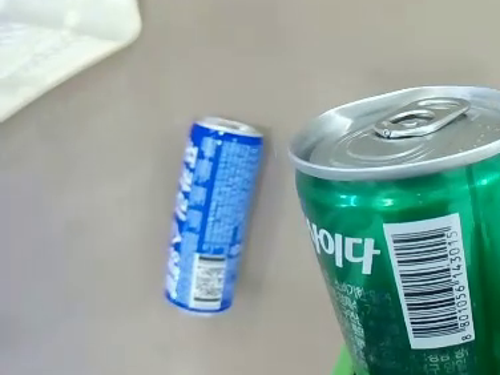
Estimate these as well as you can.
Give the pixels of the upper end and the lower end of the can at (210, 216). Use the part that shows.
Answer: (228, 120) and (198, 313)
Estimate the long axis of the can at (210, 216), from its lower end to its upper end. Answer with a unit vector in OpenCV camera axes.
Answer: x=0.19, y=-0.96, z=-0.20
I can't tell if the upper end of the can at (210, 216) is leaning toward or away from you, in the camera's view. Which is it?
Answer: Toward.
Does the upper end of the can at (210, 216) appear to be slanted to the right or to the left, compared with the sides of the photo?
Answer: Right.
